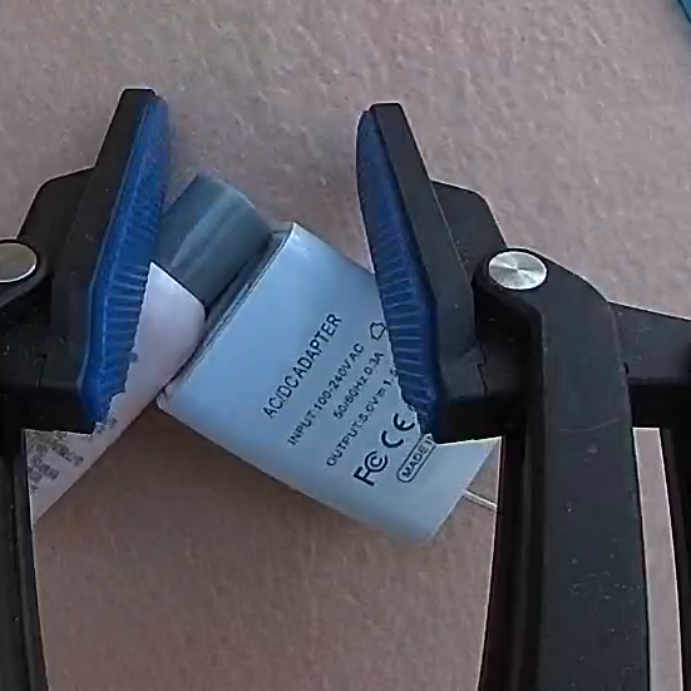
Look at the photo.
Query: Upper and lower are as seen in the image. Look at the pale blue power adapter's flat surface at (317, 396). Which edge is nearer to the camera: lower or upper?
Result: the upper edge
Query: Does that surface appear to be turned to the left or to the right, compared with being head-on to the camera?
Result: to the right
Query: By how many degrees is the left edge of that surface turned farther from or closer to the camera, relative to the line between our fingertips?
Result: 11 degrees closer to the camera
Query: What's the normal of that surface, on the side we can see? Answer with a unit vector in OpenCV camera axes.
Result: x=0.30, y=0.13, z=-0.95
